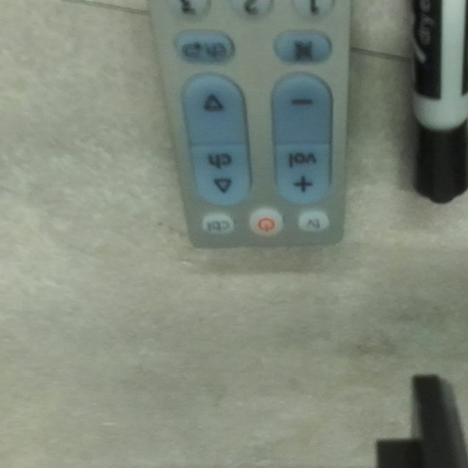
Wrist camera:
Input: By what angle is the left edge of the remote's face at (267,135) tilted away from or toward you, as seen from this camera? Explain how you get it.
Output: Normal (right, down, forward): x=-0.03, y=0.68, z=-0.74
Result: 0°.
